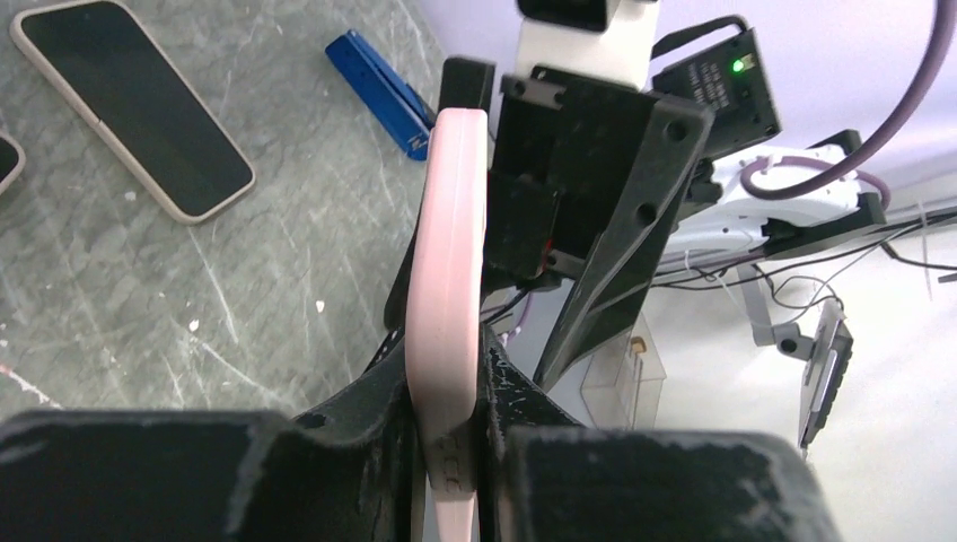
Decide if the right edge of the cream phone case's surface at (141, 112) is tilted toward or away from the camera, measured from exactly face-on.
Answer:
away
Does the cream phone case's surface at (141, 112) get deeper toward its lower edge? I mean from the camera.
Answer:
no
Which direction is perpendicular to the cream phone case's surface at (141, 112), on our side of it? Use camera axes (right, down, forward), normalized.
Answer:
[0.80, -0.24, -0.55]
